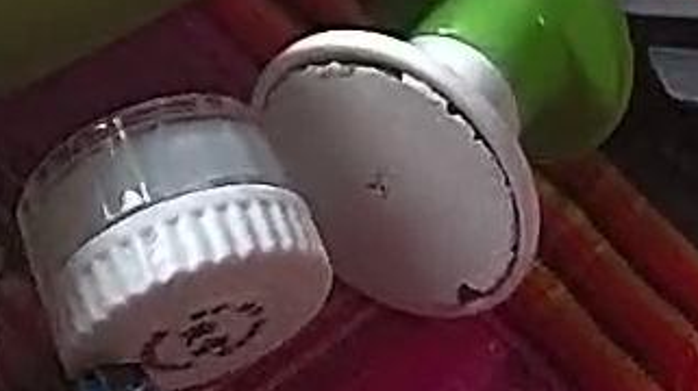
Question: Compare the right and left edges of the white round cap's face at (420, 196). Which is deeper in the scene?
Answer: the left edge

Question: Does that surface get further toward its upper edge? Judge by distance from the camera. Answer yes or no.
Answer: no

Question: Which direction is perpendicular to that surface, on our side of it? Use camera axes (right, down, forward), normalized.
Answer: x=-0.46, y=0.58, z=-0.67

